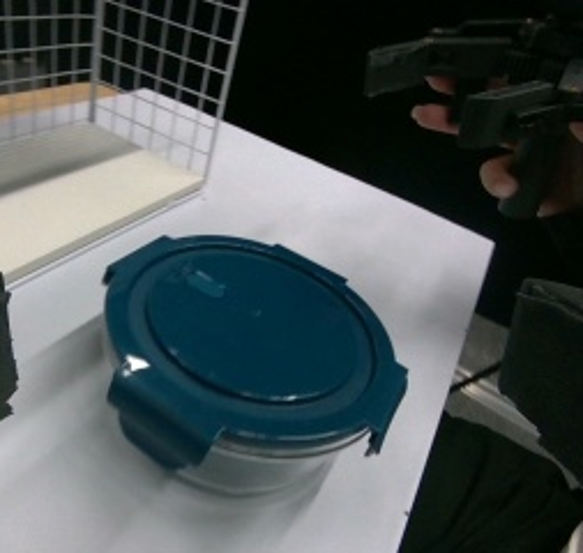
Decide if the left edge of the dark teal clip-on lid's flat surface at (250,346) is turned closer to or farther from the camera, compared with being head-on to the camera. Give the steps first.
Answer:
Normal (right, down, forward): (0.31, -0.78, -0.54)
Result: closer
